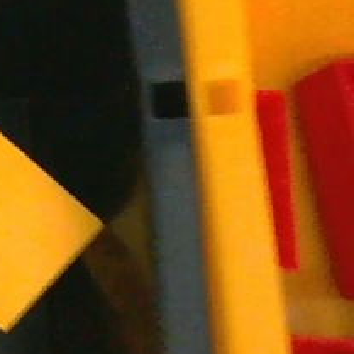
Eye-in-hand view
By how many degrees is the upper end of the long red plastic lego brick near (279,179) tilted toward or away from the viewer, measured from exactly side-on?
6 degrees away

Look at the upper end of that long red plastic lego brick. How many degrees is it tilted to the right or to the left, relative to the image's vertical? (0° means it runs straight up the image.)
6 degrees left

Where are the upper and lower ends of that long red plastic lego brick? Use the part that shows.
(269,88) and (289,270)

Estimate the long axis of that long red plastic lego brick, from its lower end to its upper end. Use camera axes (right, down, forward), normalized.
[-0.09, -0.99, 0.11]

